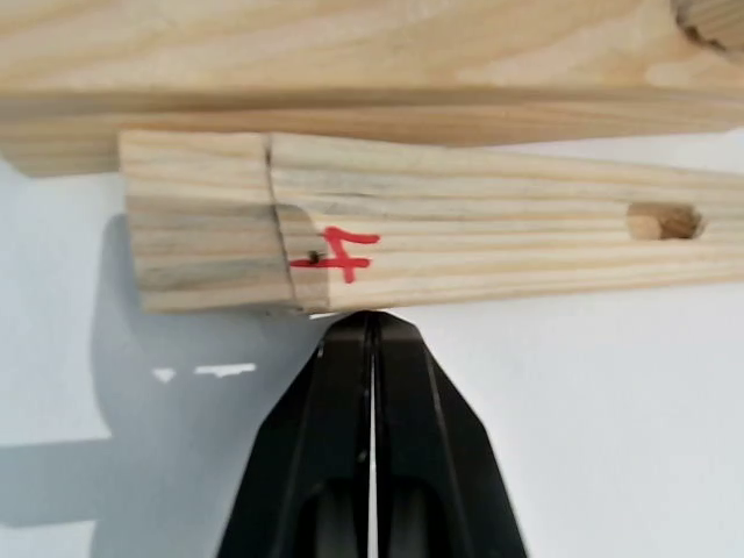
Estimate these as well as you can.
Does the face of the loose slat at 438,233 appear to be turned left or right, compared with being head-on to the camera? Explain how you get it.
Normal (right, down, forward): [0.29, -0.03, -0.96]
Result: Right.
